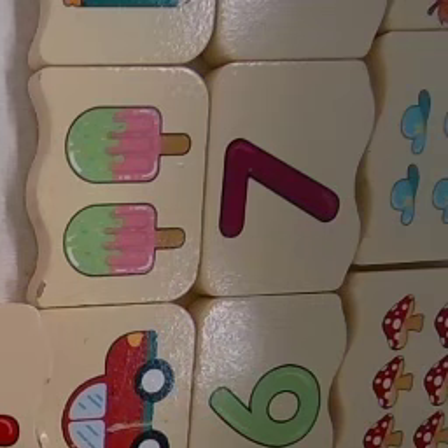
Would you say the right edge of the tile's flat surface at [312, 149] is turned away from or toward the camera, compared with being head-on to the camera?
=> away from the camera
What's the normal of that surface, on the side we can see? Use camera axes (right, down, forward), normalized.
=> [0.55, 0.03, -0.83]
